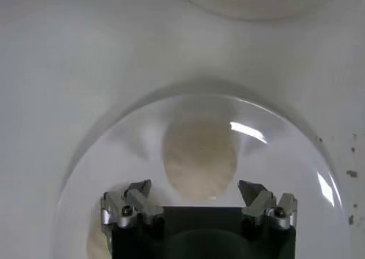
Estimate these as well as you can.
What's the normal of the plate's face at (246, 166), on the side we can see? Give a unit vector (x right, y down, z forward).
x=0.03, y=0.02, z=-1.00
